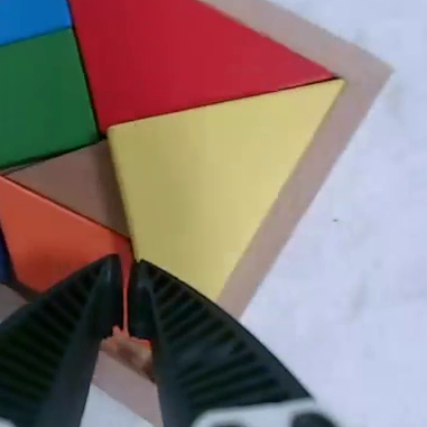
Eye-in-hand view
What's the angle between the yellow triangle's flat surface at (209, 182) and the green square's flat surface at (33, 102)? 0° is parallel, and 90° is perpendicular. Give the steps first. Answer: Normal (right, down, forward): x=0.09, y=-0.01, z=-1.00
Other normal: x=0.04, y=-0.01, z=-1.00
Result: 3 deg
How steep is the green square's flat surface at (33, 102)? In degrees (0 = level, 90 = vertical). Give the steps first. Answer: Normal (right, down, forward): x=0.04, y=-0.01, z=-1.00
Up: x=0.05, y=-0.03, z=-1.00
Result: 1 deg
